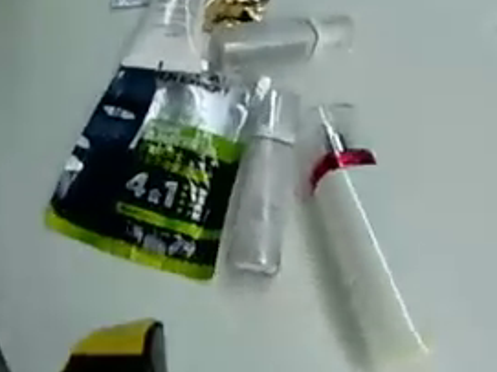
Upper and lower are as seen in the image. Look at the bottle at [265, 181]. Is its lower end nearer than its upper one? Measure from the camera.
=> Yes
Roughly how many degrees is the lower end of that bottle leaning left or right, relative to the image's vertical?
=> 9 degrees left
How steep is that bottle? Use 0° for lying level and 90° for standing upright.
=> 2 degrees
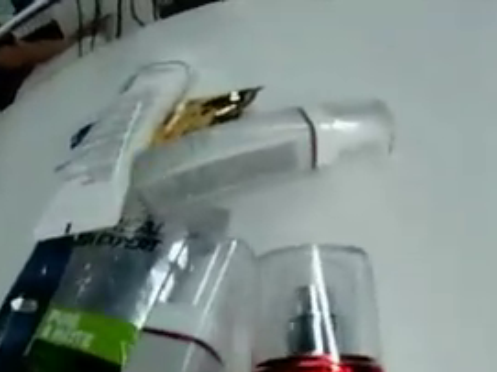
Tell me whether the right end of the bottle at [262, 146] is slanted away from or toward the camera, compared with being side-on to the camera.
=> Away from the camera
